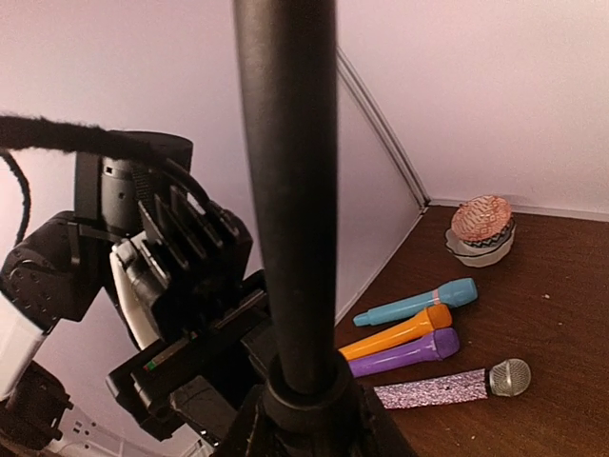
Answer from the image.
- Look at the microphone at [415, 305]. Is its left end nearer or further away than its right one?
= further away
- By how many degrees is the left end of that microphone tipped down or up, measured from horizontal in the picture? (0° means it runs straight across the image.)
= 17° down
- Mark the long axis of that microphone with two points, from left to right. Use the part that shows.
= [354, 322] and [475, 284]
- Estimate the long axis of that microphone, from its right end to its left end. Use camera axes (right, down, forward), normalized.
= (-0.74, 0.37, 0.56)
